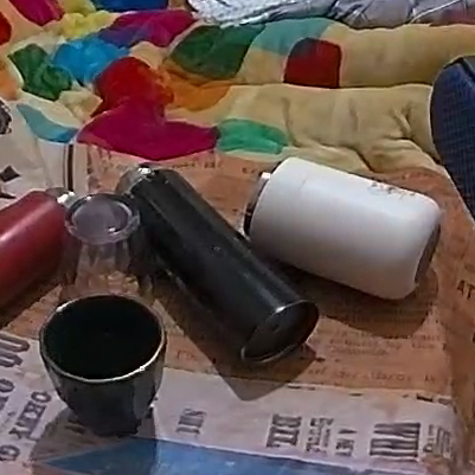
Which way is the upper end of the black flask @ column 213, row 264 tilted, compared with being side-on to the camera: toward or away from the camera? away
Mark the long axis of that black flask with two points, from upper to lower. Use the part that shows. column 135, row 173 and column 293, row 353
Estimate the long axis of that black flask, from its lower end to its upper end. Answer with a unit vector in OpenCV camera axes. [-0.54, -0.60, 0.59]
